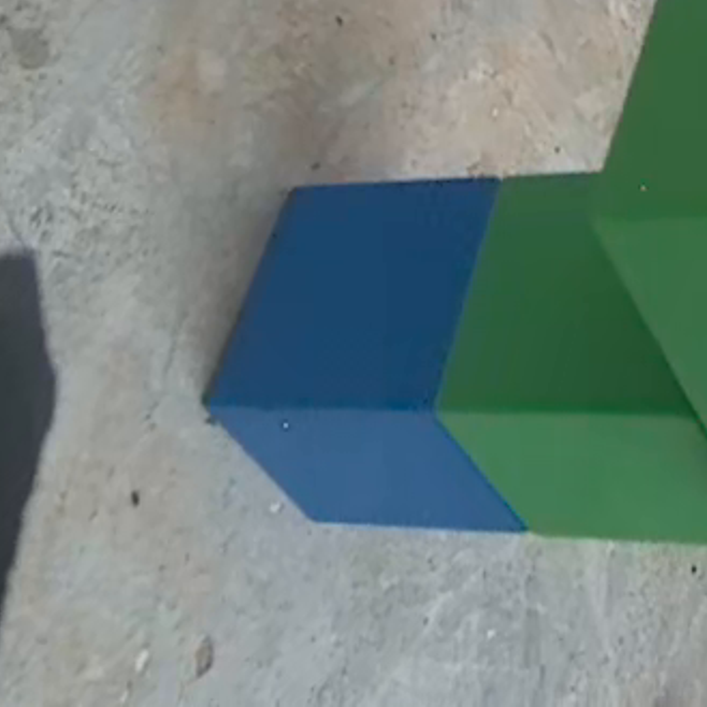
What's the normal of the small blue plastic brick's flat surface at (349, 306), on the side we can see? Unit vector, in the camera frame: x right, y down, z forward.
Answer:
x=-0.49, y=-0.49, z=-0.72
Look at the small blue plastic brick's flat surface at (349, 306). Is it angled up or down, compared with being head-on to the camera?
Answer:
Up.
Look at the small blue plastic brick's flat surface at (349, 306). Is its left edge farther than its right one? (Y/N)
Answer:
Y
